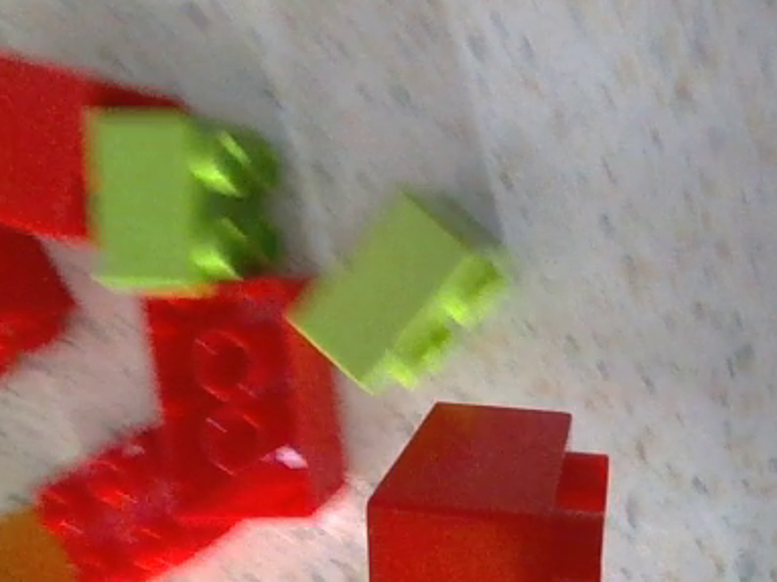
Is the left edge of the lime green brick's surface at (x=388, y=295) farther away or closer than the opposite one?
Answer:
farther away
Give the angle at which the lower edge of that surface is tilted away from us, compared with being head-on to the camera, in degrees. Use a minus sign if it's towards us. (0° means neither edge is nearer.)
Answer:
4
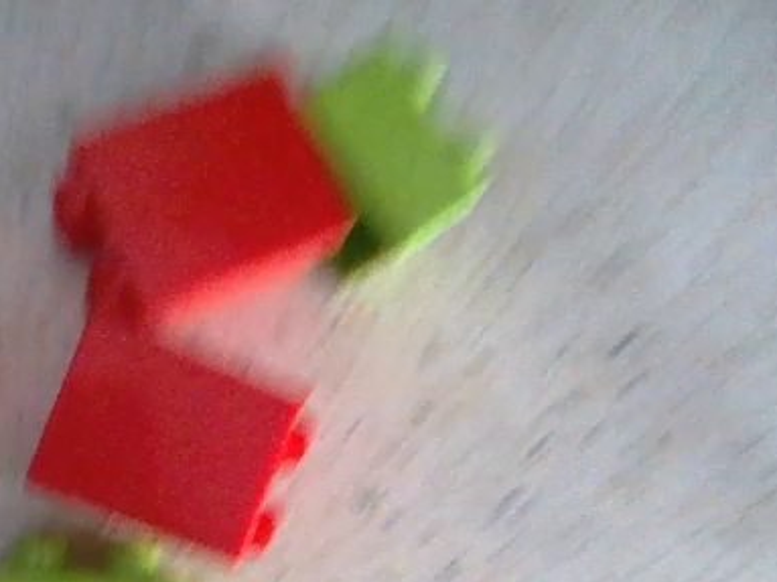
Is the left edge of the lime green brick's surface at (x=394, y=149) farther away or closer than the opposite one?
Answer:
closer
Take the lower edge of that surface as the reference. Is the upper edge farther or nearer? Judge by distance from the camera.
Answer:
farther
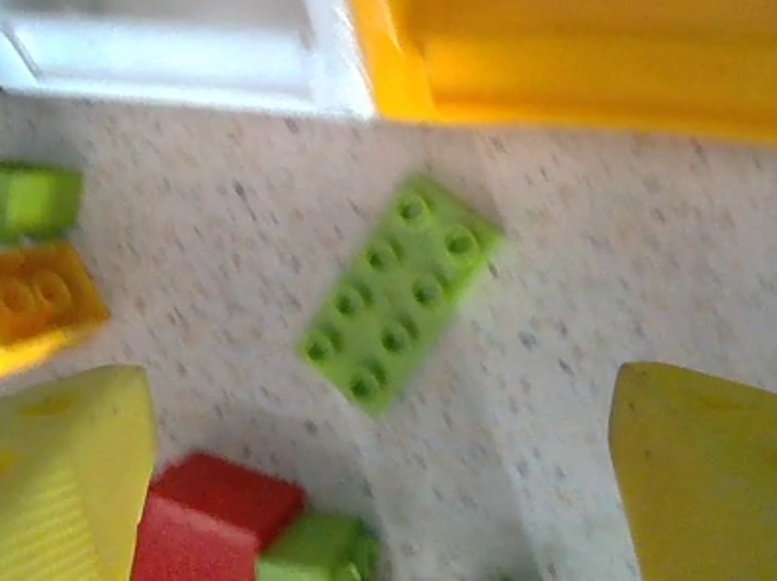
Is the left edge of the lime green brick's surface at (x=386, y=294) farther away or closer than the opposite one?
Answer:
farther away
